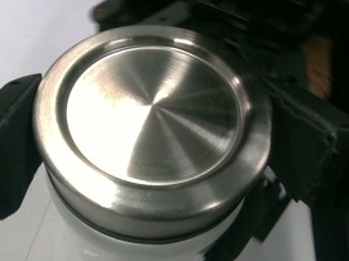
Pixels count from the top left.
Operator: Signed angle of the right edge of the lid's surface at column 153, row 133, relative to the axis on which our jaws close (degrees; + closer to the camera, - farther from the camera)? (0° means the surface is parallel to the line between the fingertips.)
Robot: 1
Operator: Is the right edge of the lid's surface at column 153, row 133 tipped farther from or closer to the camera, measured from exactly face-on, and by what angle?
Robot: farther by 4 deg
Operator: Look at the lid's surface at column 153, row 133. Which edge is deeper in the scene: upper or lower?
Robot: upper
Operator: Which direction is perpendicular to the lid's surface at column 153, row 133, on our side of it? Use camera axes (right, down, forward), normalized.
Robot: x=0.12, y=-0.48, z=-0.87
